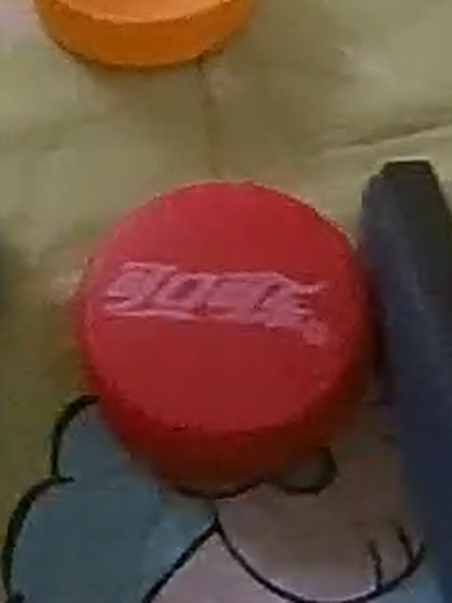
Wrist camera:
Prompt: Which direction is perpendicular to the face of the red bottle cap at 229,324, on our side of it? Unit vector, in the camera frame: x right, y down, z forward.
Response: [0.00, -0.38, -0.93]

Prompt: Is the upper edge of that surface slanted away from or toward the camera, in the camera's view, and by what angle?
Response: 21° away

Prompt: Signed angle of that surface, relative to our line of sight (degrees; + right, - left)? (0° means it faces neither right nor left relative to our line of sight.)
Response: 0

